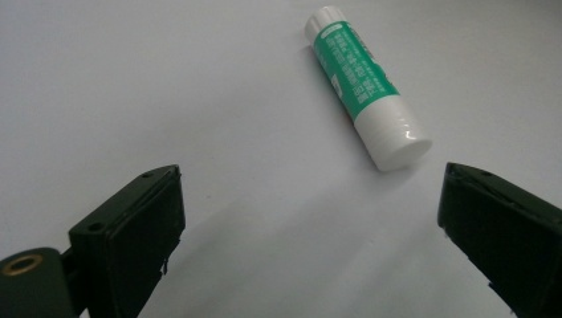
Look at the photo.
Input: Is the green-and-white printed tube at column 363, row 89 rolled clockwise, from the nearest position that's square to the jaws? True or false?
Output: False
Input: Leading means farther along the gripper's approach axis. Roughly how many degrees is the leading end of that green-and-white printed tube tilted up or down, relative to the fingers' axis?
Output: 45° up
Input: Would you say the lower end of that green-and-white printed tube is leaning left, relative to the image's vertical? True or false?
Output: False
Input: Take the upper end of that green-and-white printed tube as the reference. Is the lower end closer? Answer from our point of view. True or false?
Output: True
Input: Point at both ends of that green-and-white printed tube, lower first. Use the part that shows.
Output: column 409, row 164 and column 315, row 12
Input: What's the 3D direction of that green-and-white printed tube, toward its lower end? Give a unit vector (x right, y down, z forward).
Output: (0.32, 0.84, -0.44)
